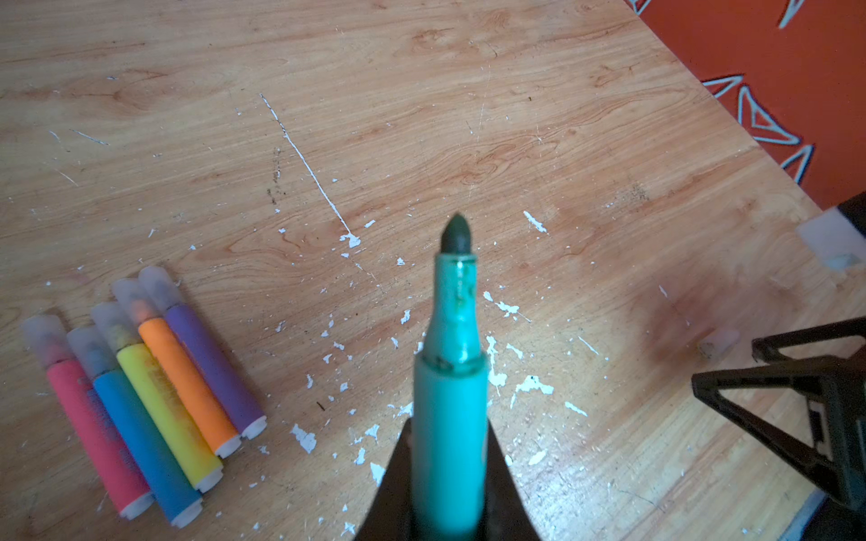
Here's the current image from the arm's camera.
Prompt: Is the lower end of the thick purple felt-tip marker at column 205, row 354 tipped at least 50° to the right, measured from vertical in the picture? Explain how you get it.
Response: Ends: lower column 259, row 434; upper column 146, row 267
Result: no

